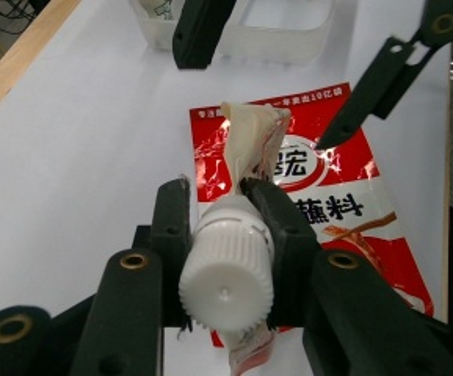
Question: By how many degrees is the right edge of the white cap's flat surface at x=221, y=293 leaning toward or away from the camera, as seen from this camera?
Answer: 2° away

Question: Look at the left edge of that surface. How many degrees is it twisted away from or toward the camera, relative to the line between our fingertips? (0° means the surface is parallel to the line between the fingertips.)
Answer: 5° away

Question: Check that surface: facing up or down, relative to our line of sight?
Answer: down

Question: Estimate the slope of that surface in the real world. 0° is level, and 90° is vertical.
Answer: 43°

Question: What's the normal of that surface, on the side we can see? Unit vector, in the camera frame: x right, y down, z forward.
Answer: [0.05, 0.22, -0.97]

